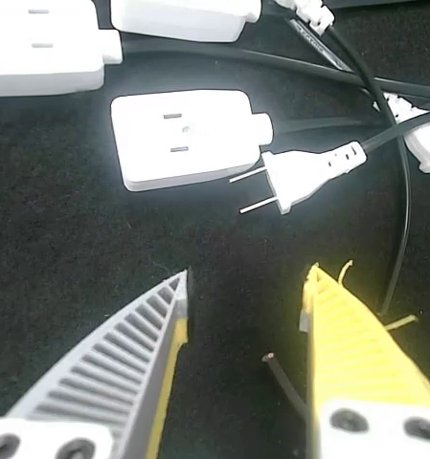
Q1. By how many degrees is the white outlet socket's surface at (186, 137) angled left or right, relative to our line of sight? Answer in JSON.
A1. {"direction": "right", "degrees": 8}

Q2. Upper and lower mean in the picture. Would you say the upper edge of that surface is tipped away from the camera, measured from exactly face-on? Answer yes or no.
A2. yes

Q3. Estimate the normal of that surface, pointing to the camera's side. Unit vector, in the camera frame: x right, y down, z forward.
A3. [0.18, -0.12, -0.98]

